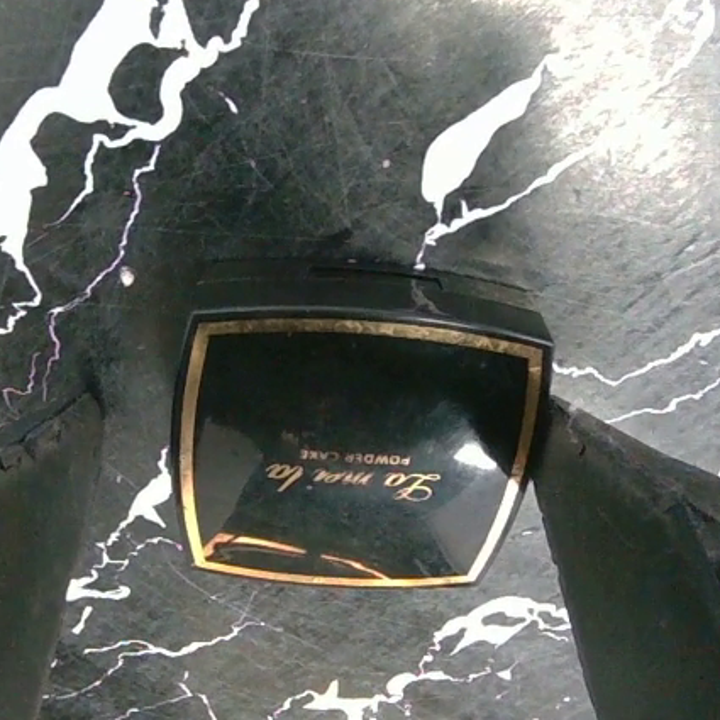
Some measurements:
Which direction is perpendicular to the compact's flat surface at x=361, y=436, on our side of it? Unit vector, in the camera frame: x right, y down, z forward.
(0.06, 0.53, -0.85)
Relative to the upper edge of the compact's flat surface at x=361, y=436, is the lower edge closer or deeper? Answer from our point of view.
deeper
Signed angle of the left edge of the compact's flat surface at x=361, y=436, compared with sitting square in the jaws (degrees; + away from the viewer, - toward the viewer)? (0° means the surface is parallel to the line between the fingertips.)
-1
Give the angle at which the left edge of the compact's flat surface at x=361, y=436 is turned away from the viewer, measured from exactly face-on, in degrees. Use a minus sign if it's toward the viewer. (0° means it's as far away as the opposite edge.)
-5
